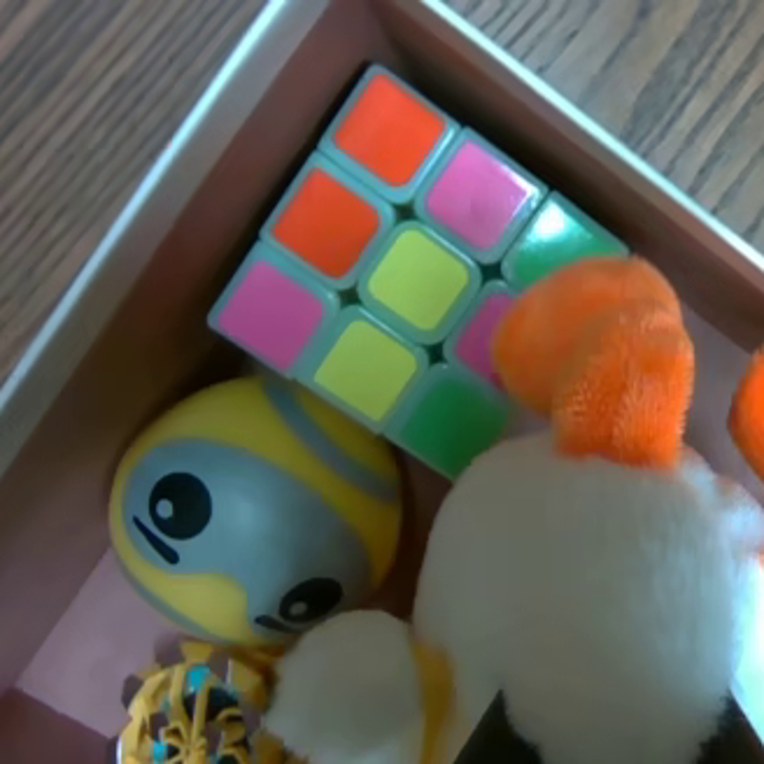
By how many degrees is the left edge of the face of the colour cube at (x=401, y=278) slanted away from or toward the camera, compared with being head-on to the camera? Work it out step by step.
Normal (right, down, forward): x=-0.18, y=0.12, z=-0.98
Result: Away by 9 degrees.
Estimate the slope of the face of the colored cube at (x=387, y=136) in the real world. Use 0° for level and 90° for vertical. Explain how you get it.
Normal (right, down, forward): x=-0.17, y=0.13, z=-0.98
Up: x=-0.19, y=0.12, z=-0.97
Result: 1 degree.
